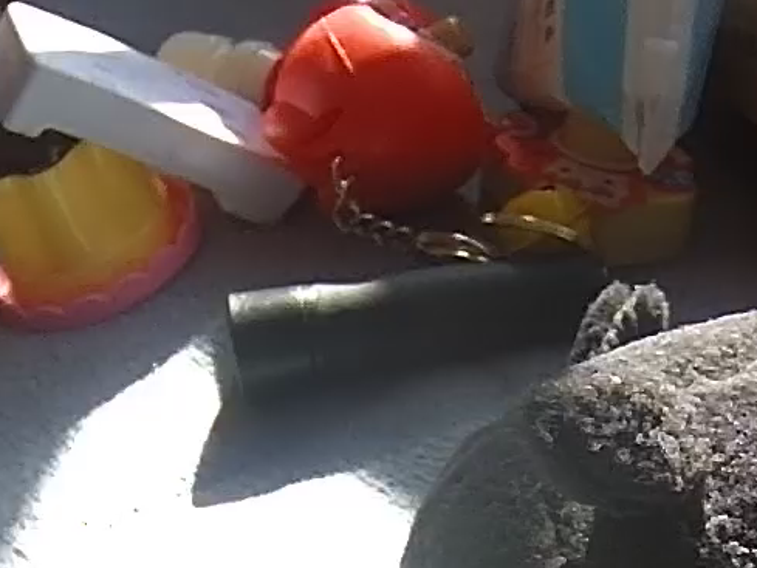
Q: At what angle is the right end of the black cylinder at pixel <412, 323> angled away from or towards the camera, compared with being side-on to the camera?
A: Away by 11 degrees
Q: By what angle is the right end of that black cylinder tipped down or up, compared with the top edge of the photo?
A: Up by 12 degrees
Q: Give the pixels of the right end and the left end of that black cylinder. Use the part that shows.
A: <609, 286> and <216, 368>
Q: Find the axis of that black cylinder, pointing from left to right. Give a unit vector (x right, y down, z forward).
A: (0.96, -0.20, 0.17)
